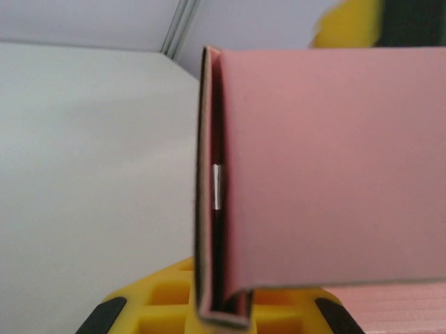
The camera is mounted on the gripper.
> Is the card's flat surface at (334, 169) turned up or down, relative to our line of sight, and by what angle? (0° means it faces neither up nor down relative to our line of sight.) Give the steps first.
Normal (right, down, forward): [-0.01, -0.45, -0.89]
Result: 28° up
